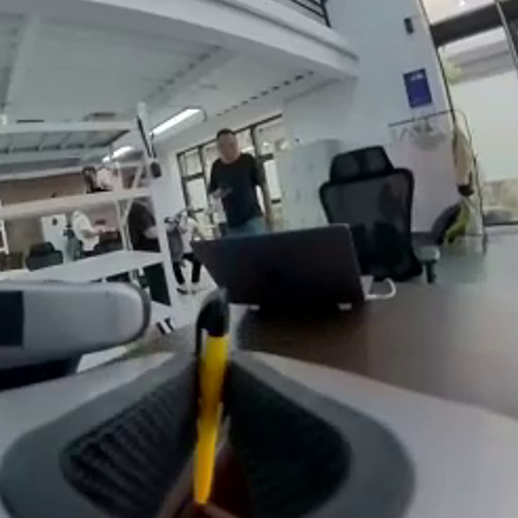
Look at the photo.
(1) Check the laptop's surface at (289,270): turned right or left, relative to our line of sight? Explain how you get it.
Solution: Normal (right, down, forward): x=-0.19, y=0.78, z=-0.60
Result: Left
